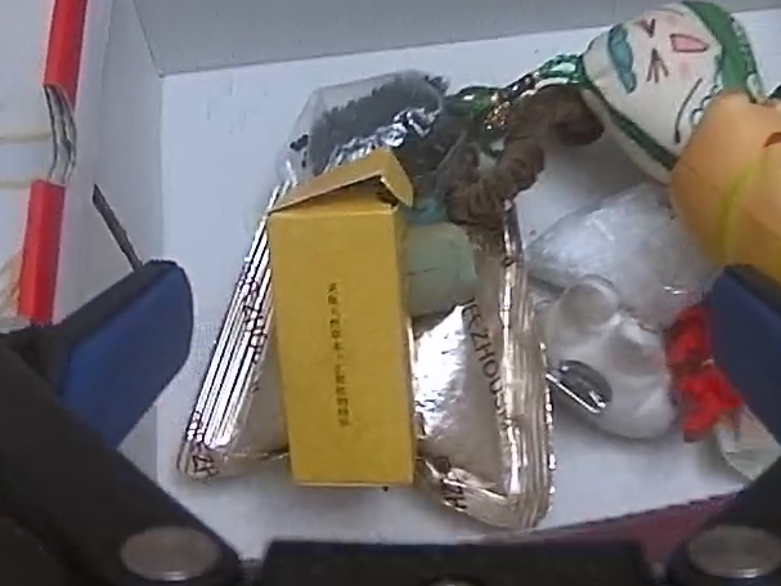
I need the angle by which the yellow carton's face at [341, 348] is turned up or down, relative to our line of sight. 16° down.
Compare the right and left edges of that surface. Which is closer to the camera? Right.
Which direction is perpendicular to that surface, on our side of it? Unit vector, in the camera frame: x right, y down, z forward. x=-0.08, y=0.22, z=-0.97
